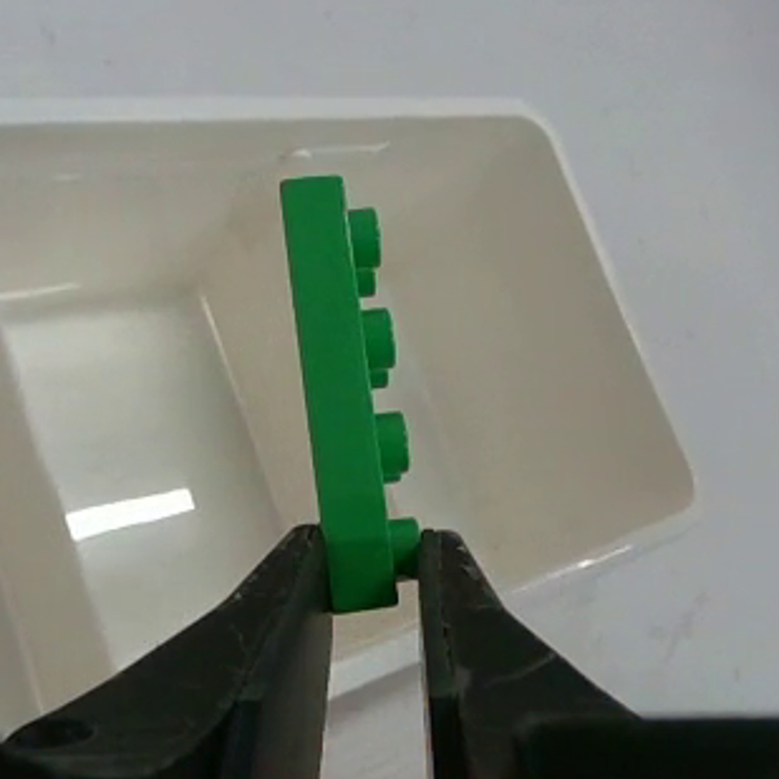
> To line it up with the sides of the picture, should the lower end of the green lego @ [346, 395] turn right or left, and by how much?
turn it left by 6°
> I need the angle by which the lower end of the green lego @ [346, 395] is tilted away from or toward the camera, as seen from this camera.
toward by 11°
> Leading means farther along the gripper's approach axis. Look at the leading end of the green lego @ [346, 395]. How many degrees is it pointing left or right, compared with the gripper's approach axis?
left by 8°
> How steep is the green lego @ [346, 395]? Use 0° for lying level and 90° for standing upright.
8°
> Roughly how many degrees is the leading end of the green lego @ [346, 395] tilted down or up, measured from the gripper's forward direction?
up by 32°
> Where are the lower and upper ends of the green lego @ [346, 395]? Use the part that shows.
[370, 609] and [322, 175]
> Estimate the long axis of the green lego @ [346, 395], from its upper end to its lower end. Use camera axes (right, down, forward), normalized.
x=0.11, y=0.98, z=-0.18
